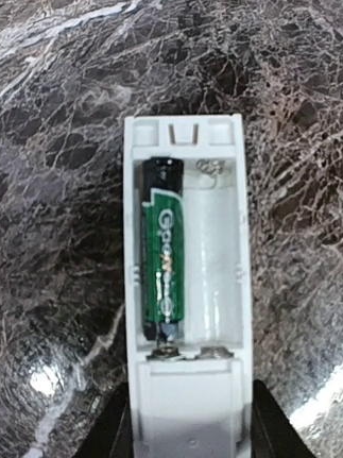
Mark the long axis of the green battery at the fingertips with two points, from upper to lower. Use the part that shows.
(x=161, y=157) and (x=165, y=341)

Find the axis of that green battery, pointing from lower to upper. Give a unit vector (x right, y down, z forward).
x=-0.02, y=-0.99, z=0.13

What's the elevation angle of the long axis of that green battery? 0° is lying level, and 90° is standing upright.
4 degrees

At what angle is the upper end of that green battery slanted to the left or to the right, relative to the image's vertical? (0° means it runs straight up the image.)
1 degree to the left

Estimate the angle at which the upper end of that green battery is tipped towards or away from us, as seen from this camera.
4 degrees away from us

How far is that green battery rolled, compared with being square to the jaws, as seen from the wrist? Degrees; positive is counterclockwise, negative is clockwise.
1

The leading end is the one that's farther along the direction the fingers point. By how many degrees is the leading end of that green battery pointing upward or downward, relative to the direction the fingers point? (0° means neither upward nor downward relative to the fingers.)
55 degrees upward

